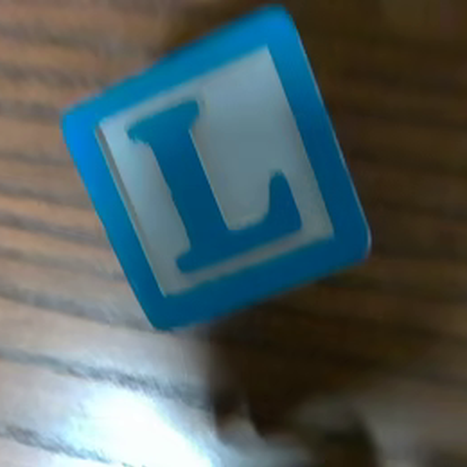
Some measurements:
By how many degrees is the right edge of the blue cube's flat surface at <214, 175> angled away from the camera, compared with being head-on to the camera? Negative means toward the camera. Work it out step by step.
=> Normal (right, down, forward): x=-0.09, y=0.10, z=-0.99
Result: -7
